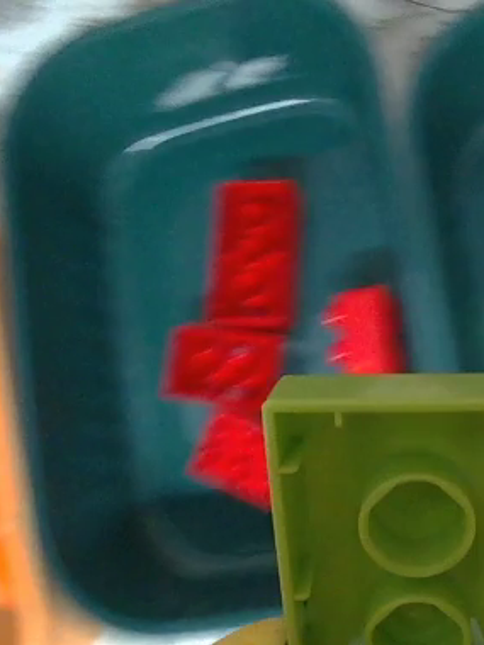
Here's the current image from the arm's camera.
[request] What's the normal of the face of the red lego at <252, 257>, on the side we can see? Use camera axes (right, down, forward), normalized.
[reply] (-0.33, -0.20, -0.92)
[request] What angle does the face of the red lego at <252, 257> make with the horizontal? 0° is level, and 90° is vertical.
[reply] 4 degrees
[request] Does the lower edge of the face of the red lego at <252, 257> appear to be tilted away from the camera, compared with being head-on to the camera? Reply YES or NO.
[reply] NO
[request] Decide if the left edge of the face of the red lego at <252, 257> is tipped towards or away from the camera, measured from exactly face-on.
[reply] away
